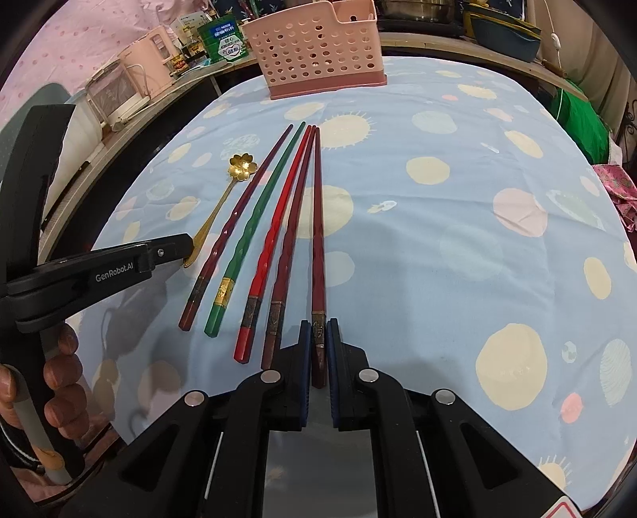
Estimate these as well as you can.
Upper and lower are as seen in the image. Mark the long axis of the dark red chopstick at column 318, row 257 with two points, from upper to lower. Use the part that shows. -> column 317, row 127 and column 319, row 388
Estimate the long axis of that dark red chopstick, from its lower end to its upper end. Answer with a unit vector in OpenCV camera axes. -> [0.00, -0.84, 0.55]
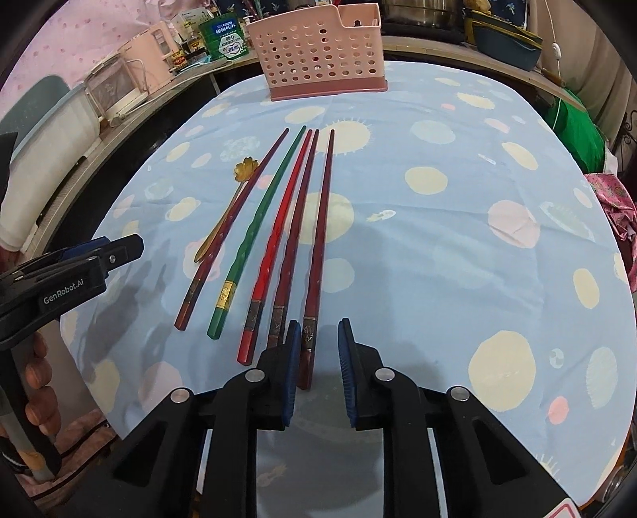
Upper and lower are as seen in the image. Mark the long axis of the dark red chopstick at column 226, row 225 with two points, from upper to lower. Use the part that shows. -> column 288, row 128 and column 178, row 329
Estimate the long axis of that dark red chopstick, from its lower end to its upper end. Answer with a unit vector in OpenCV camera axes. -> [0.26, -0.84, 0.46]
